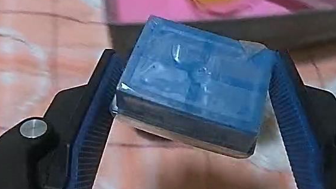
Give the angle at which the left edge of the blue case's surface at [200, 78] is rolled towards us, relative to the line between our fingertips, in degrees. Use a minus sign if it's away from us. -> 6
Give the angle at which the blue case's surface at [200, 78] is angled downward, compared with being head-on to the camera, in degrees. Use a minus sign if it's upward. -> -28
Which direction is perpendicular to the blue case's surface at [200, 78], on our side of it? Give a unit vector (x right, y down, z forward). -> x=0.06, y=-0.42, z=-0.91
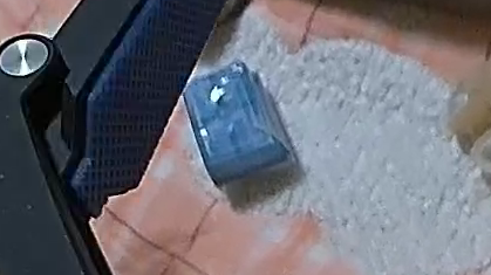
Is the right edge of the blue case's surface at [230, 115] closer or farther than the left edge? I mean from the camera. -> Closer.
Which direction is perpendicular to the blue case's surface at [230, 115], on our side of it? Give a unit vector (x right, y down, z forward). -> x=-0.33, y=-0.43, z=-0.84
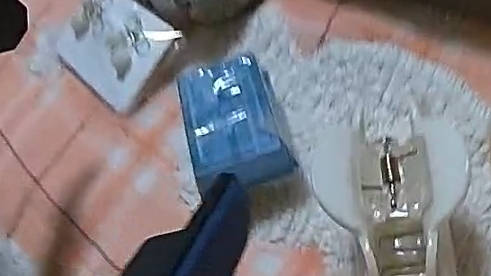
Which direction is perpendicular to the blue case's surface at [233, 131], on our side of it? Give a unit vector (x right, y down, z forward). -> x=-0.30, y=-0.53, z=-0.80
